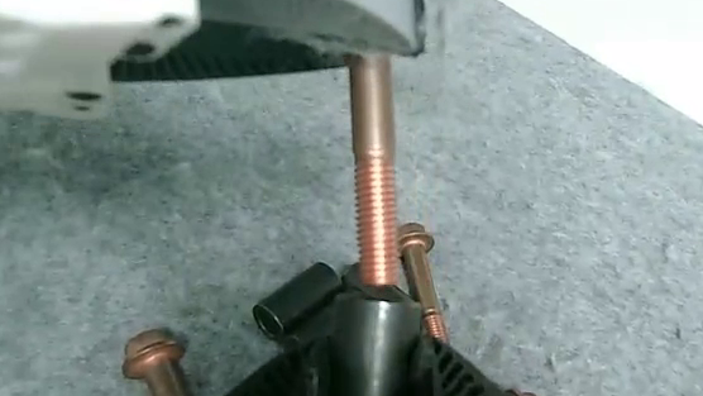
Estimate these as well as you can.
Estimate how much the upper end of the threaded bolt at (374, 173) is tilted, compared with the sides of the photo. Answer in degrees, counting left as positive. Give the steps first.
Ends: upper (370, 55); lower (378, 285)
Result: 2
